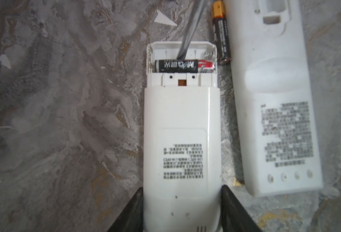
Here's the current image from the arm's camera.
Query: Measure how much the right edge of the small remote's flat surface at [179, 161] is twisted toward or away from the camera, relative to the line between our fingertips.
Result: away from the camera by 1 deg
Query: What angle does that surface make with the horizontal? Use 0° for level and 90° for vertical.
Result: 2 deg
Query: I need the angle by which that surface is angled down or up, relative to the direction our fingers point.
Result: up by 30 deg
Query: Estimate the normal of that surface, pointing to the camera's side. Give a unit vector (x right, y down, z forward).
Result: [-0.06, -0.08, -0.99]
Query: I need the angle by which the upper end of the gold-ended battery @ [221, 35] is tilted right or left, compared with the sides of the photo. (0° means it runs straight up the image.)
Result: left by 7 deg
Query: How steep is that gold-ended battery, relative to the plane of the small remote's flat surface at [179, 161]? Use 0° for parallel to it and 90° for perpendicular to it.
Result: 0 deg
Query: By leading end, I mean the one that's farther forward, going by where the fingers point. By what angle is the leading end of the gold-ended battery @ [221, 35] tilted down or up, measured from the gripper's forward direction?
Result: up by 60 deg
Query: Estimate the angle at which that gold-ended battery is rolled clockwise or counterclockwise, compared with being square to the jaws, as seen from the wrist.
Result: counterclockwise by 6 deg
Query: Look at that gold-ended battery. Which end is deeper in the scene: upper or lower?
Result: the upper end
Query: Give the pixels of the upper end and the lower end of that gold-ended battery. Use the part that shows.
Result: [217, 0] and [224, 64]
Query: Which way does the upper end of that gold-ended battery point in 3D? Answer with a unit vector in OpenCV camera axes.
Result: [-0.09, -0.99, 0.09]
